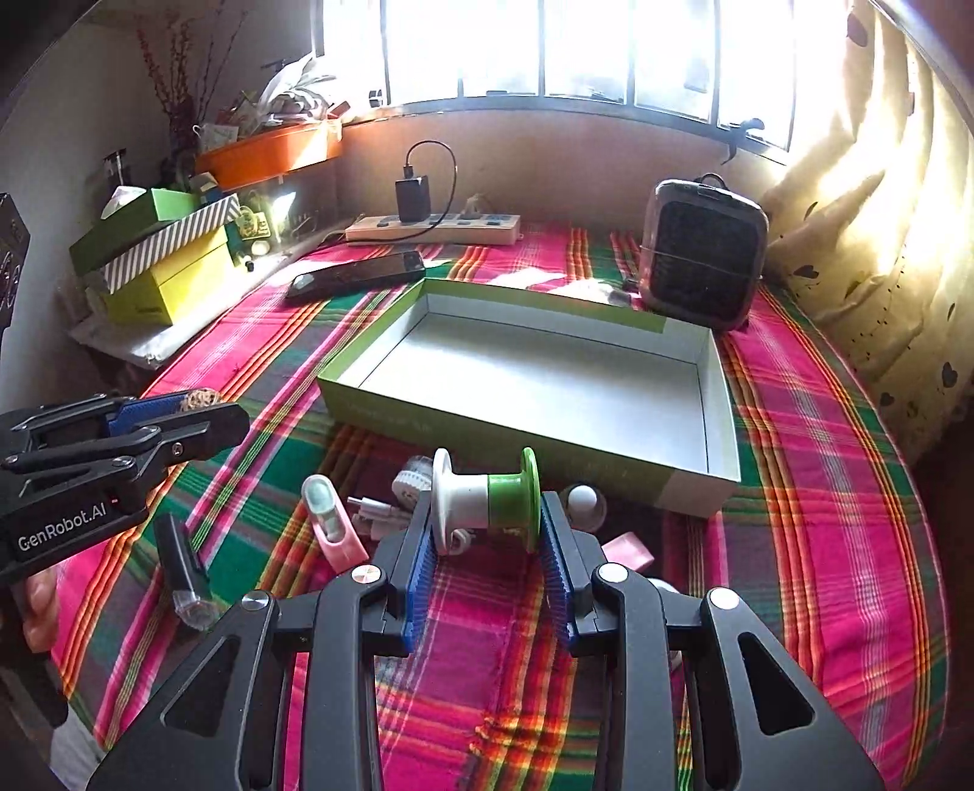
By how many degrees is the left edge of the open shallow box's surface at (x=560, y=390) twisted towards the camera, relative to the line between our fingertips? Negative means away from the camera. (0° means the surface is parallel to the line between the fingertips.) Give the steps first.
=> Normal (right, down, forward): x=-0.02, y=-0.73, z=-0.69
Line between the fingertips: x=1.00, y=0.00, z=0.01
Result: -2
